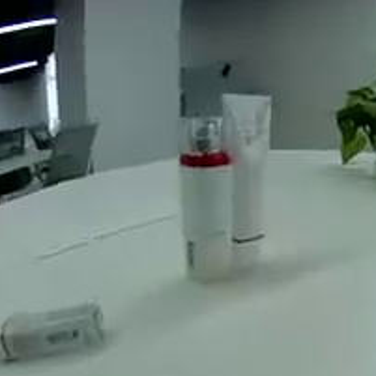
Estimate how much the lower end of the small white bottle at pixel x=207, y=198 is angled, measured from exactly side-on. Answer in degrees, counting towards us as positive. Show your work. Ends: lower x=211, y=281; upper x=202, y=118
Axis, upper to lower (right, down, forward): (0.08, 0.98, 0.15)
Result: -11
